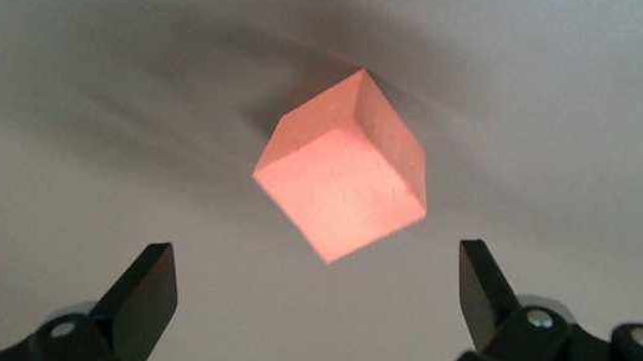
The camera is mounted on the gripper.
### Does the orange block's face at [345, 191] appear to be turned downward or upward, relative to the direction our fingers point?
Downward

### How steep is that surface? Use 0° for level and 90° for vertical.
2 degrees

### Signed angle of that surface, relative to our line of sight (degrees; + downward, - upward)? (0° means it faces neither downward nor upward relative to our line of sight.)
35

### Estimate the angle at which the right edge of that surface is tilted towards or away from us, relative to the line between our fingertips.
7 degrees towards us

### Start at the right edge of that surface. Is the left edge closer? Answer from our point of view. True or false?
False

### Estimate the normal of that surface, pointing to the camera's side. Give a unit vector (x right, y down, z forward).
x=-0.16, y=0.54, z=-0.82

